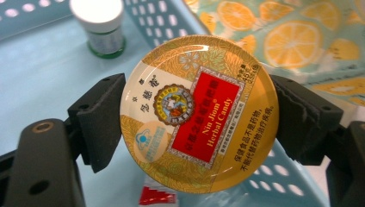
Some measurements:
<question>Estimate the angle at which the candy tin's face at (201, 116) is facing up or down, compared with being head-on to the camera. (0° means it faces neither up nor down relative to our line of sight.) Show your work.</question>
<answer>Normal (right, down, forward): (0.01, 0.02, -1.00)
Result: 5° down.</answer>
